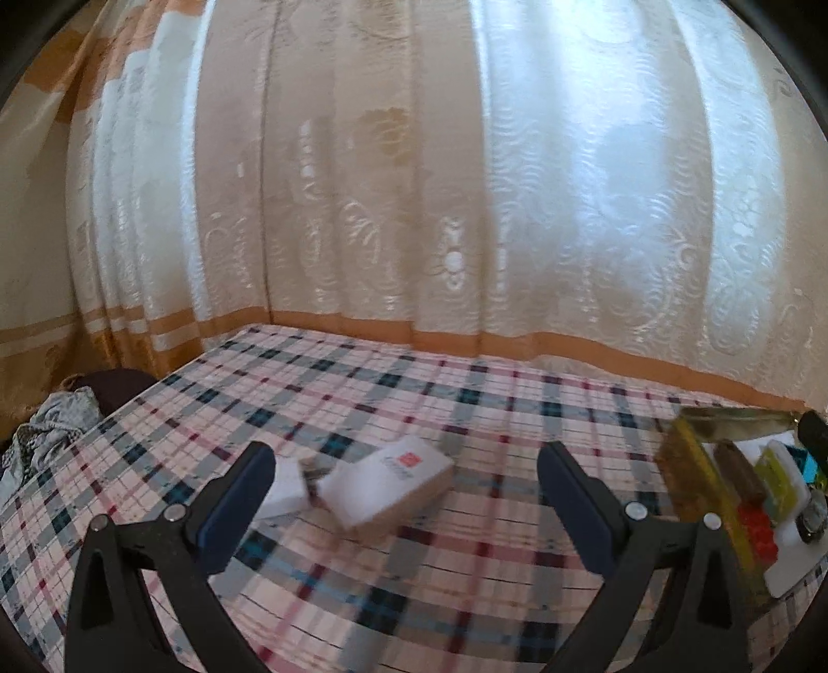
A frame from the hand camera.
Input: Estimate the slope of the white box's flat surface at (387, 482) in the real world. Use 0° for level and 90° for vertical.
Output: 2 degrees.
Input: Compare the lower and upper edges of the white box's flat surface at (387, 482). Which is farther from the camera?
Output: Upper.
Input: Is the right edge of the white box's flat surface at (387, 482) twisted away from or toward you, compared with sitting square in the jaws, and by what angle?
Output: 0 degrees.
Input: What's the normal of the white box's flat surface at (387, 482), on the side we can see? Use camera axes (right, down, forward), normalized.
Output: [0.03, -0.90, -0.43]
